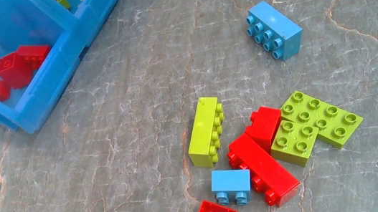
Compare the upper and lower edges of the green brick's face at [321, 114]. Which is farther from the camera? upper
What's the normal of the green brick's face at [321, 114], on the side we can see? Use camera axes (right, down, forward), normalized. (-0.21, -0.55, -0.81)
